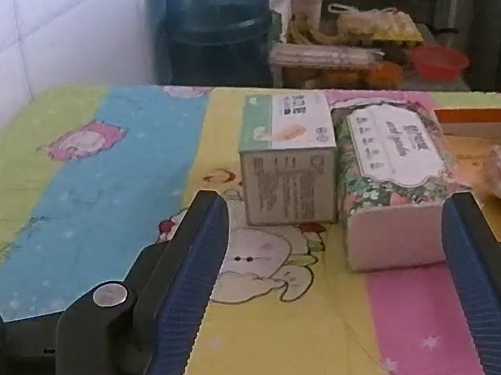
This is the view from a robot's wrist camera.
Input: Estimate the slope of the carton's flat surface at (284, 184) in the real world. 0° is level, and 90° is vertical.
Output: 88°
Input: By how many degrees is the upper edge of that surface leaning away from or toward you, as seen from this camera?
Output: Toward by 34°
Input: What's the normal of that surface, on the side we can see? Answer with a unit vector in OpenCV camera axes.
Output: [-0.05, 0.56, -0.83]
